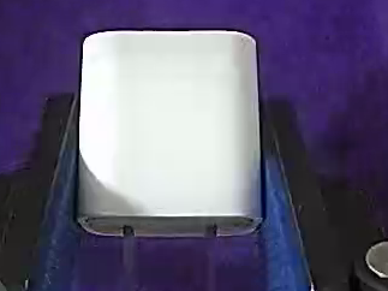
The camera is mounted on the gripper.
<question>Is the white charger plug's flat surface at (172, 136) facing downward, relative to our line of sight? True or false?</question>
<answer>false</answer>
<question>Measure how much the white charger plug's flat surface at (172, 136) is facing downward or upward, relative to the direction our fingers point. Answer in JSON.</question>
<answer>{"direction": "up", "degrees": 42}</answer>
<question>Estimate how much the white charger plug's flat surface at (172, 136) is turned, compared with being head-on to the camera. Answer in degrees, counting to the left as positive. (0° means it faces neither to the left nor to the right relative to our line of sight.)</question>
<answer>1</answer>
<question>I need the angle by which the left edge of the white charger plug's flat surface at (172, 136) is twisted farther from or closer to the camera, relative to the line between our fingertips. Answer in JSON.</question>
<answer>{"direction": "farther", "degrees": 2}</answer>
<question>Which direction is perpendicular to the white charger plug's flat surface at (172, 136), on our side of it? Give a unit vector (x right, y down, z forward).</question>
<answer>(0.01, -0.18, -0.98)</answer>
